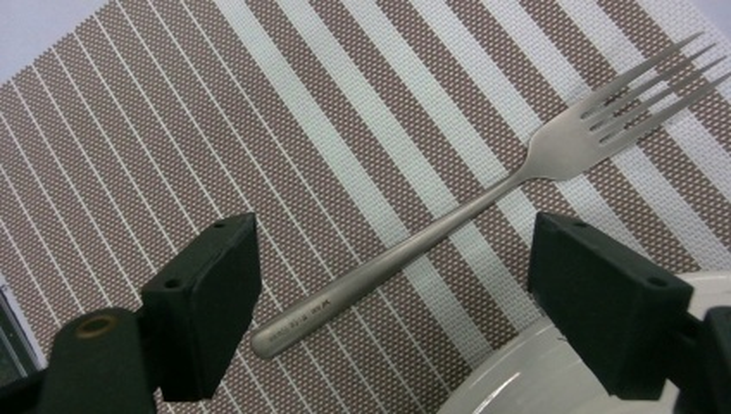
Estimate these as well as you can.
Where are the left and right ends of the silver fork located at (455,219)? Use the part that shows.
(253,350) and (715,49)

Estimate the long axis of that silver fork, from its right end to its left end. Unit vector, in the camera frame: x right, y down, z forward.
(-0.84, 0.55, 0.03)

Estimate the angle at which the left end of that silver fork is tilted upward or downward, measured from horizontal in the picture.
down by 33 deg

